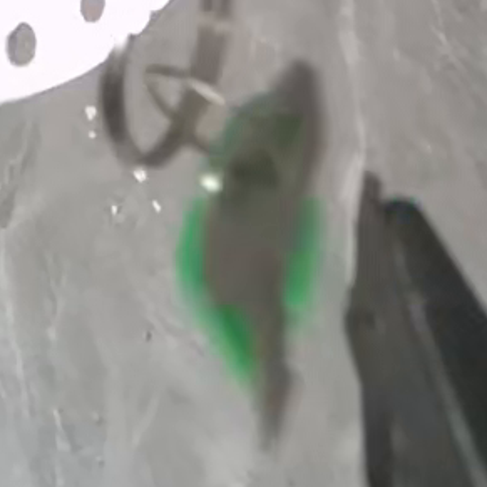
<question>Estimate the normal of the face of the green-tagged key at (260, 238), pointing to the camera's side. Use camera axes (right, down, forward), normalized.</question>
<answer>x=-0.24, y=-0.34, z=-0.91</answer>
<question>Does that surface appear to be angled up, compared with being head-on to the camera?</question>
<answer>yes</answer>
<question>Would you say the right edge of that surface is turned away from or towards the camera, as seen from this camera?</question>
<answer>towards</answer>
